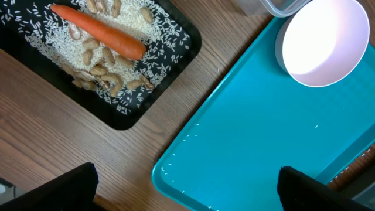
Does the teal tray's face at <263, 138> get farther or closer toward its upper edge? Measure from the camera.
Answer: closer
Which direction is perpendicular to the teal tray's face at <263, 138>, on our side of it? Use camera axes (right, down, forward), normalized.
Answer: (0.06, 0.30, -0.95)
